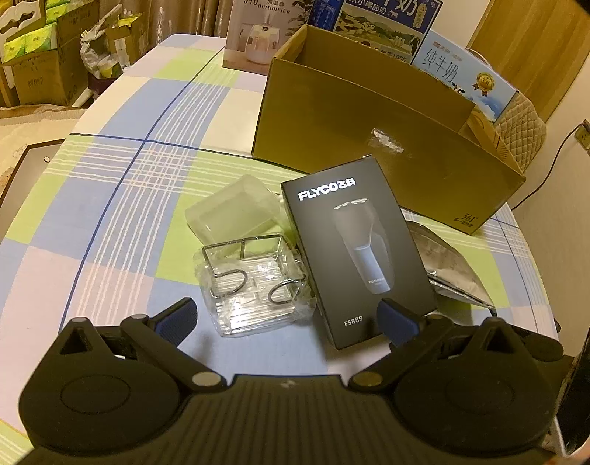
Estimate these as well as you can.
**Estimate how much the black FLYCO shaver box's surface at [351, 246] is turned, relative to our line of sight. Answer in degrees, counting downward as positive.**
-14

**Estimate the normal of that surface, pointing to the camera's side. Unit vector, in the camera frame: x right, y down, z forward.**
x=-0.02, y=-0.30, z=-0.95

